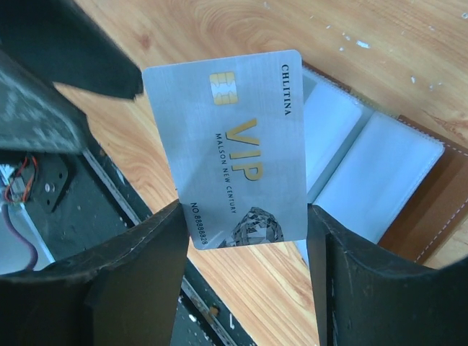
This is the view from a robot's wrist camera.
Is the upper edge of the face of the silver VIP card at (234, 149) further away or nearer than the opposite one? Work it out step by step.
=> Normal (right, down, forward): x=-0.02, y=0.46, z=-0.89
Result: Nearer
